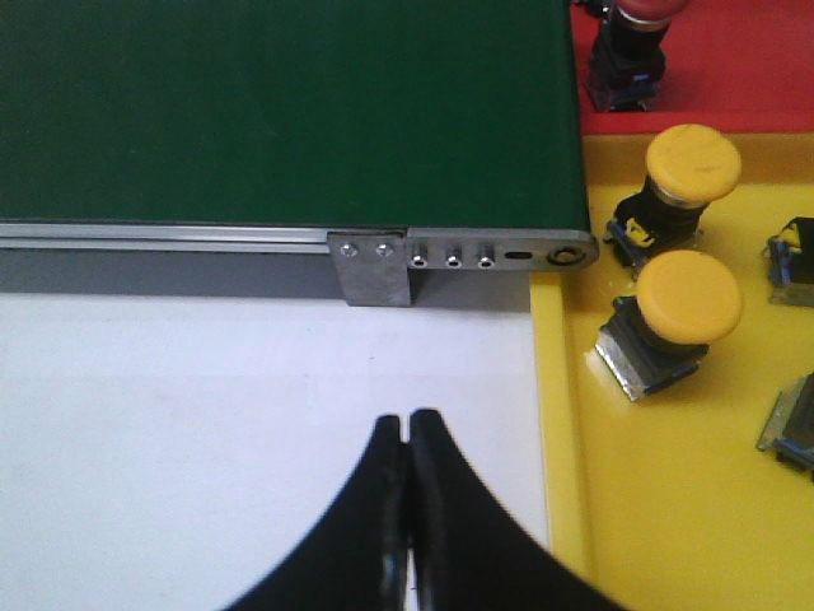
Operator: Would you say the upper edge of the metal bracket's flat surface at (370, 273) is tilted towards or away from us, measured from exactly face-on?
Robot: towards
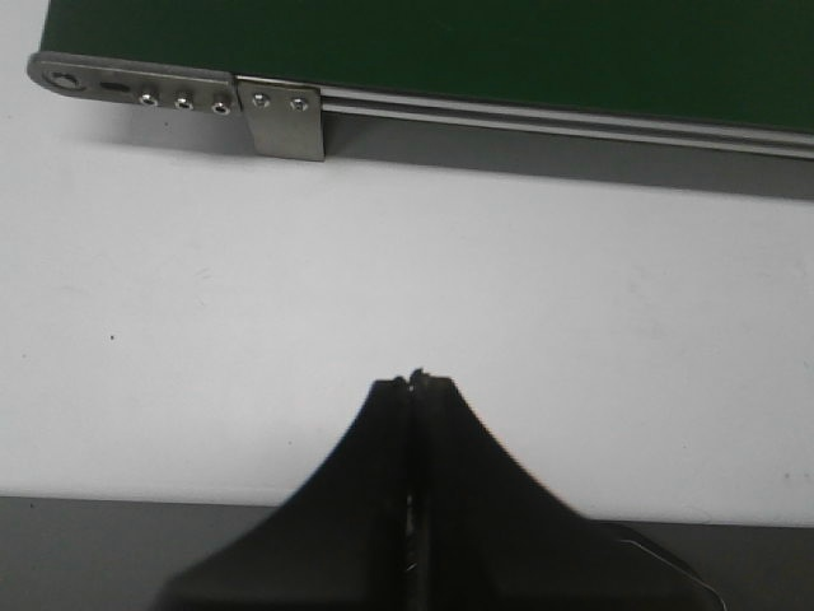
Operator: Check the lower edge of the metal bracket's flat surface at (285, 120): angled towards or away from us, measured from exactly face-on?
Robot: away
